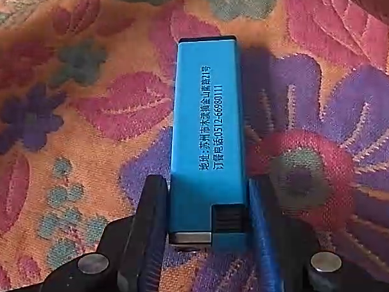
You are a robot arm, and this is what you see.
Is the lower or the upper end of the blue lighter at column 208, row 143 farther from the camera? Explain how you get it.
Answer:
Ends: upper column 211, row 35; lower column 205, row 250
Axis, lower to upper (right, down, forward): x=0.04, y=-0.88, z=0.48
Result: upper
